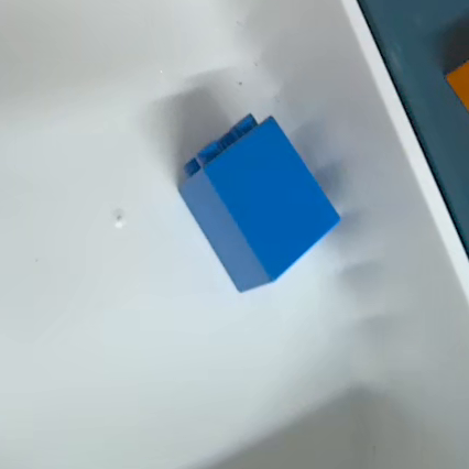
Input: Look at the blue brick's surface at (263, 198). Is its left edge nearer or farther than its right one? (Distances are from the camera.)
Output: nearer
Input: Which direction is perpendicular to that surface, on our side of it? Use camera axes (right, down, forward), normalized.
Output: (0.28, -0.14, -0.95)
